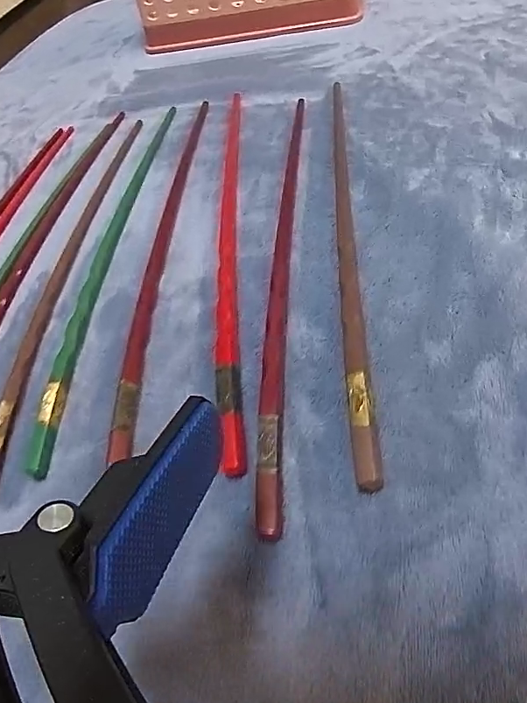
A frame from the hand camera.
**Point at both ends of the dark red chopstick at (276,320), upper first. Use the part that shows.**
(302,99) and (268,541)

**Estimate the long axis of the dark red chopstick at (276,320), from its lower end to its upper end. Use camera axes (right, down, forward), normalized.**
x=0.07, y=-0.81, z=0.59

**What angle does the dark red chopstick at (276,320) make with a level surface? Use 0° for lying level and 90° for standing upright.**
2°

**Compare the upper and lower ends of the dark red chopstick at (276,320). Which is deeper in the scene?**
the upper end

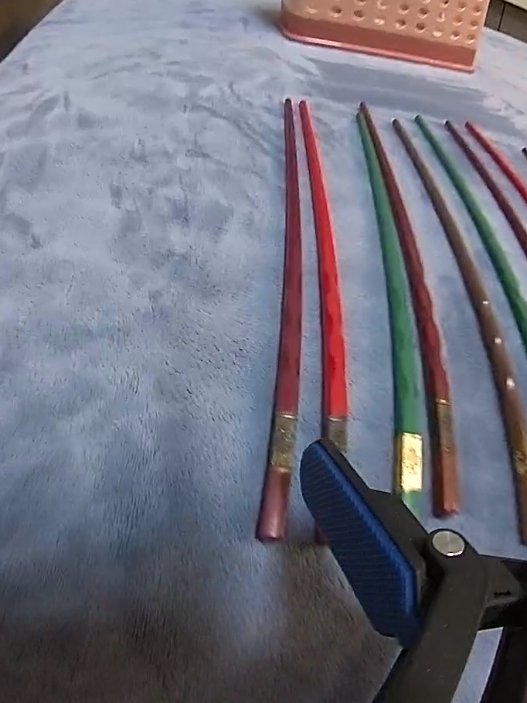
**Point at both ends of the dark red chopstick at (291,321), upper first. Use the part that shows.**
(286,99) and (268,542)

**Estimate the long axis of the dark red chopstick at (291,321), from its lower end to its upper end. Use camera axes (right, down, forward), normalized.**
x=0.08, y=-0.83, z=0.55

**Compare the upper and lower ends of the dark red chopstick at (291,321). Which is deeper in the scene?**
the upper end

